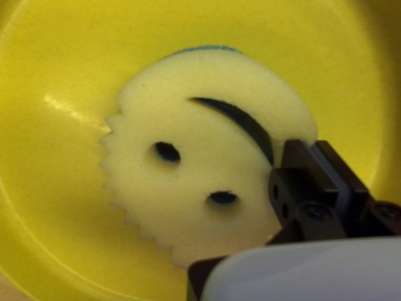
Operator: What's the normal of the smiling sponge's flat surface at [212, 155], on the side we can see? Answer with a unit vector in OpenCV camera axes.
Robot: [-0.13, 0.41, -0.90]
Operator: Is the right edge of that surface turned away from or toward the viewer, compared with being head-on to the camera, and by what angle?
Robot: 7° toward the viewer
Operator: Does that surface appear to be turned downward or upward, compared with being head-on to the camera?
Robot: Downward
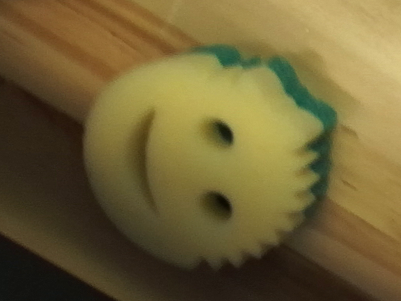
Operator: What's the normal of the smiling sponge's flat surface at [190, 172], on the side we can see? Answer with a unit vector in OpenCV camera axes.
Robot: [-0.45, 0.30, -0.84]
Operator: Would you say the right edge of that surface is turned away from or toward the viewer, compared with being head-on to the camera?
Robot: Toward the viewer
